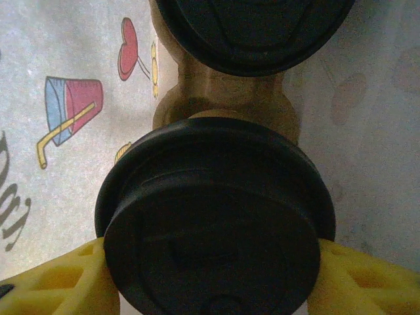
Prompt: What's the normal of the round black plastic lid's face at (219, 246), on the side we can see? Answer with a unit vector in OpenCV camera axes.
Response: (-0.04, 0.40, -0.92)

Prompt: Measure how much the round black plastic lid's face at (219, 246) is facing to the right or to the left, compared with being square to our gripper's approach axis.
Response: to the left by 2°

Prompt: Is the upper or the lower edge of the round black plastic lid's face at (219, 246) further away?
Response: the lower edge

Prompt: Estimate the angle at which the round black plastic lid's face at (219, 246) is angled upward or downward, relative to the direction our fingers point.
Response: upward by 2°

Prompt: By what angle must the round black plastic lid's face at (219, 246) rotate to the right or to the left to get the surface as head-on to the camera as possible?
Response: 0°

